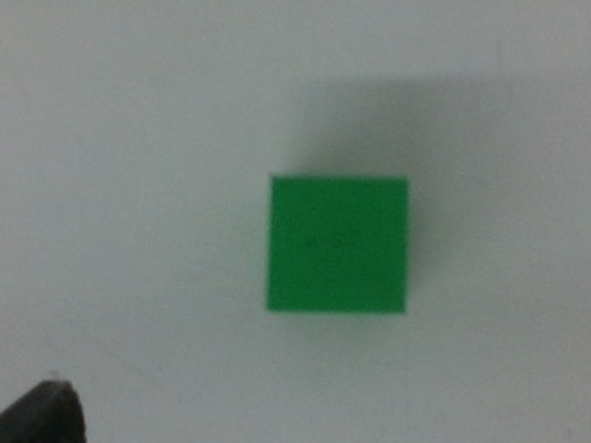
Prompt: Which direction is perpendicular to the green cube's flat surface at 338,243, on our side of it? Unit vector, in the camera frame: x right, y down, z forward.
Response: (0.00, -0.04, -1.00)

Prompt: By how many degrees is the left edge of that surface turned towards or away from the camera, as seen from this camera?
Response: 3 degrees towards the camera

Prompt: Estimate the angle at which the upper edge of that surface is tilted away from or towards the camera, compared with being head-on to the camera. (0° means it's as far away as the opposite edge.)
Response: 1 degree away from the camera

